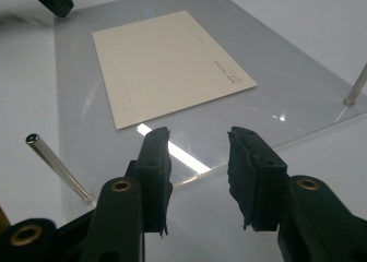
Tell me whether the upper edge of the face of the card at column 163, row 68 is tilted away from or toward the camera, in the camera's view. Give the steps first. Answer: Normal (right, down, forward): x=-0.05, y=-0.64, z=-0.77
Result: away from the camera
